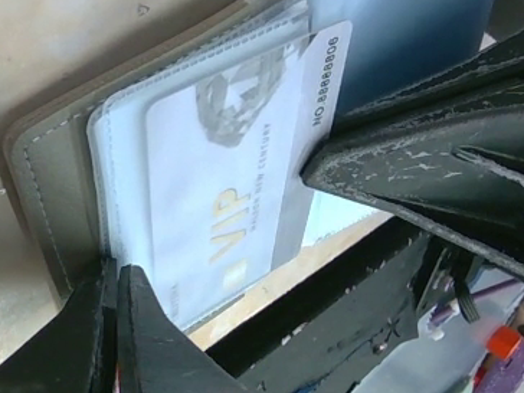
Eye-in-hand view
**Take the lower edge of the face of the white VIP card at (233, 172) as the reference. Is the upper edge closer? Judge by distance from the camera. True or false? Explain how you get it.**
Normal (right, down, forward): (0.65, 0.56, -0.51)
Result: true

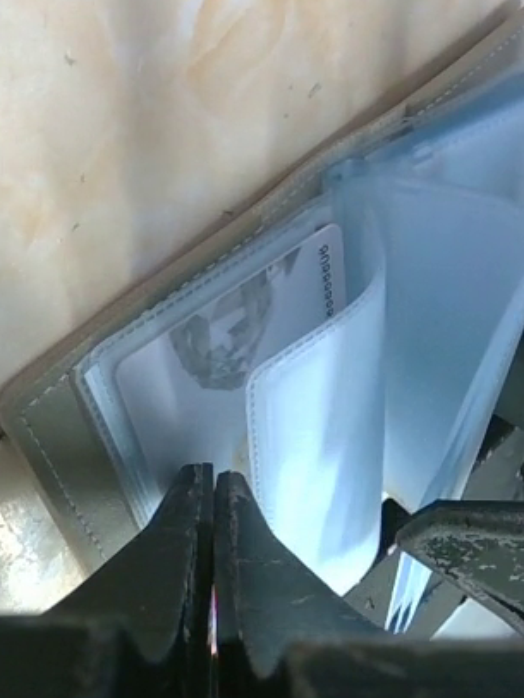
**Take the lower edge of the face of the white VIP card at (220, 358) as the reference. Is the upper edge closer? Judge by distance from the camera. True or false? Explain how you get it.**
Normal (right, down, forward): (0.66, 0.31, -0.69)
Result: true

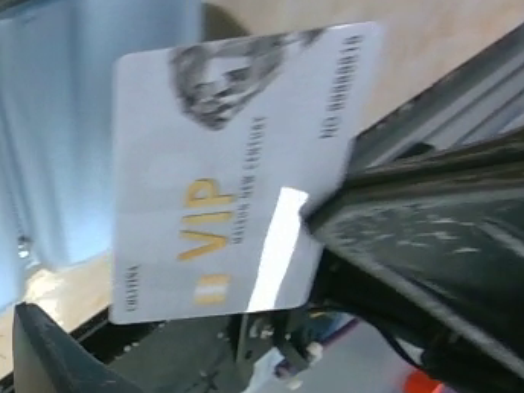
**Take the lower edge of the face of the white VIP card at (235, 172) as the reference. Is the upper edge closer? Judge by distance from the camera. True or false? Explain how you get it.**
Normal (right, down, forward): (0.40, 0.50, -0.77)
Result: true

